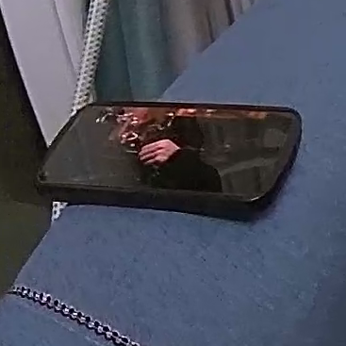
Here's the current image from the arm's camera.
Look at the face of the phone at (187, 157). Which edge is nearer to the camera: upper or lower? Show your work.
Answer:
Normal (right, down, forward): x=-0.26, y=-0.74, z=-0.62
Result: The lower edge
